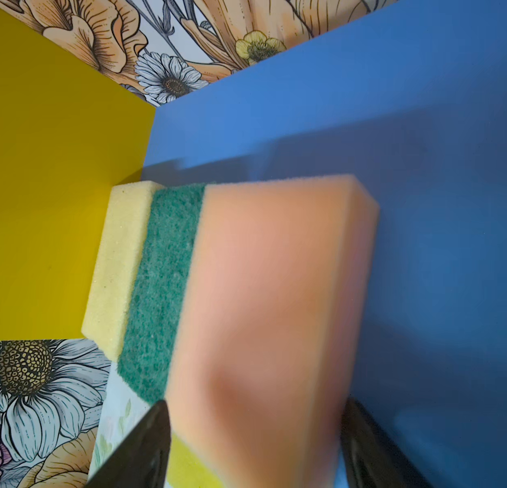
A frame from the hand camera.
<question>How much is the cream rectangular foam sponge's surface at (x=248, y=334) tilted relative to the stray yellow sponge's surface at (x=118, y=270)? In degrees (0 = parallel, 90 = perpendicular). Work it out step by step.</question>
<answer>Normal (right, down, forward): [-0.61, -0.21, -0.76]
Other normal: [-0.65, -0.20, -0.73]
Result: 3°.</answer>
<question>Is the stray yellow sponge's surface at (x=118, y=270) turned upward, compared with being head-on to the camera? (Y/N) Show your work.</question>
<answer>Normal (right, down, forward): [-0.65, -0.20, -0.73]
Result: Y</answer>
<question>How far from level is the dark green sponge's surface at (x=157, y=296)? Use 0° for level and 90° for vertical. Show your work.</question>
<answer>Normal (right, down, forward): [-0.66, -0.20, -0.72]
Up: [-0.67, -0.19, -0.72]
Result: 0°.</answer>
